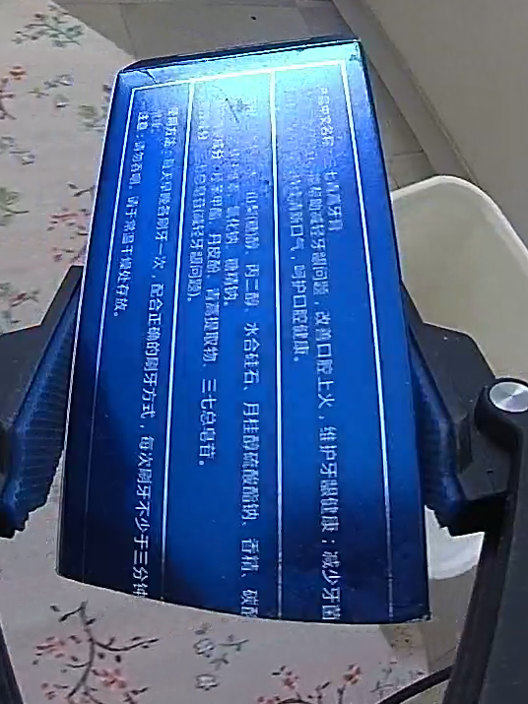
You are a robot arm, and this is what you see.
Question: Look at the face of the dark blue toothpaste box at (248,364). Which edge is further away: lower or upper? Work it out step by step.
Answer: Normal (right, down, forward): [-0.18, -0.29, -0.94]
Result: Upper.

